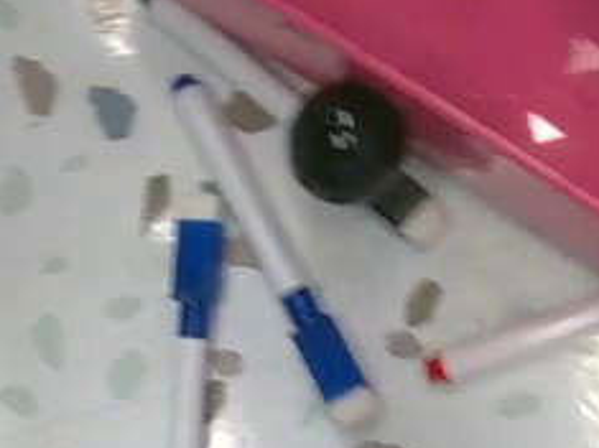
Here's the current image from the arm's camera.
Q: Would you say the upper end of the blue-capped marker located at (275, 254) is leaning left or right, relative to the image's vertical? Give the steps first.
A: Ends: upper (179, 76); lower (366, 423)
Result: Left.
